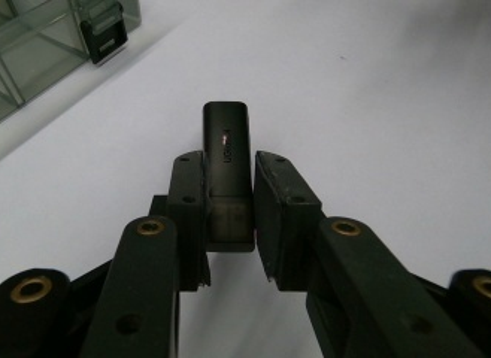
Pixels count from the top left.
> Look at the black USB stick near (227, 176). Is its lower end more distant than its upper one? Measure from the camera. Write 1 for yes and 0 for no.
0
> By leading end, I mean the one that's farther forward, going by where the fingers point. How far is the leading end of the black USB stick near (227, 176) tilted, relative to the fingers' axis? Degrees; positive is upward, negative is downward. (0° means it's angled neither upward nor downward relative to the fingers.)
44
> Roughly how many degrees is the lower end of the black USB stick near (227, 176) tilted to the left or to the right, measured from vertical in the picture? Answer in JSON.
{"direction": "right", "degrees": 5}
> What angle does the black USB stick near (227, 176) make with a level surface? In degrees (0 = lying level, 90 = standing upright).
5°
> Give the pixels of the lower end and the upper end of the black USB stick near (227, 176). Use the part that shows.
(233, 252) and (221, 101)
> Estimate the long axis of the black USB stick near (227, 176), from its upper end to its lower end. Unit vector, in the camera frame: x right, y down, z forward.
x=0.10, y=0.88, z=-0.47
